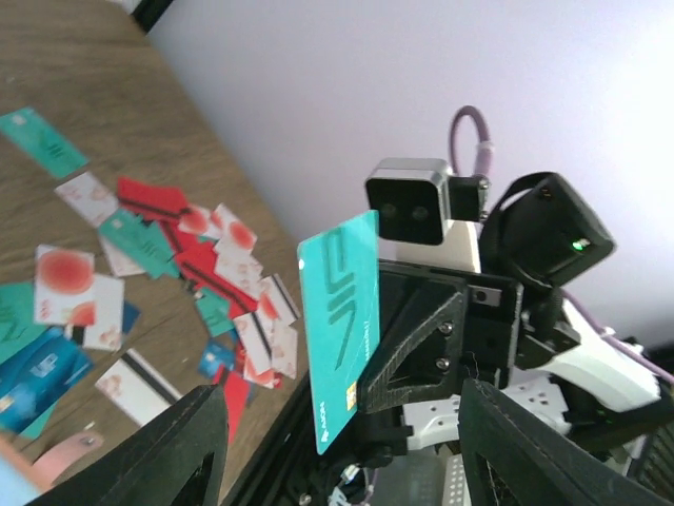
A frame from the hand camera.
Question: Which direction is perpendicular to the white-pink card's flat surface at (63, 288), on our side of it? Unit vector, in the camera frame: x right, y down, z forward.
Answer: (0.75, -0.47, -0.46)

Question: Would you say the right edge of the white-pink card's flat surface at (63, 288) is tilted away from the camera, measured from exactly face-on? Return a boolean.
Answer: True

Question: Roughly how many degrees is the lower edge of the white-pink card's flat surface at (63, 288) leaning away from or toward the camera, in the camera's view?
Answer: 27° toward the camera

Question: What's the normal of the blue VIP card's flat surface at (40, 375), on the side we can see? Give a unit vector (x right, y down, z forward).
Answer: (0.75, -0.47, -0.47)

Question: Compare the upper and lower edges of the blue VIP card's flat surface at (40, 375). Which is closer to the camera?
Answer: The lower edge

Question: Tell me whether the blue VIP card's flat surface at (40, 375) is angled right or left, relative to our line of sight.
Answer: Right

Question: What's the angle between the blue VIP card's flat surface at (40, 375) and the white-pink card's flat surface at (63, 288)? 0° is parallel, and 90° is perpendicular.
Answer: 1°

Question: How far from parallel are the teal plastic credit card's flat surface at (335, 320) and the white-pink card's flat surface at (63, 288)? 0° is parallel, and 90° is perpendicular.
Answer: 34°

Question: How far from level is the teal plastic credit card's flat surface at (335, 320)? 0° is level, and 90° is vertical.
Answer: 34°

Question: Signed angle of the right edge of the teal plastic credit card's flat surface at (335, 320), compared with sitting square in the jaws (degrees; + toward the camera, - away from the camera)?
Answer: -59

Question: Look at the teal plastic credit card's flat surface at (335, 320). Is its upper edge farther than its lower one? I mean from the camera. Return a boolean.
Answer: False

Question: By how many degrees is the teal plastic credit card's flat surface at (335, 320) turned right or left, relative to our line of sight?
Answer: 60° right

